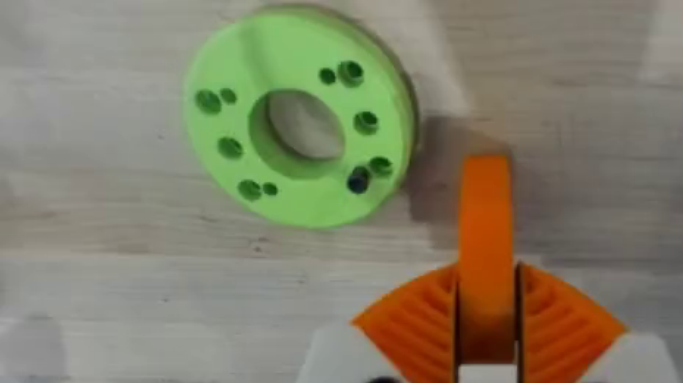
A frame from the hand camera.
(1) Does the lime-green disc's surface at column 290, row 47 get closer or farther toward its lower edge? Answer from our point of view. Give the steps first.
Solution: Normal (right, down, forward): [-0.23, 0.45, -0.86]
Result: Farther
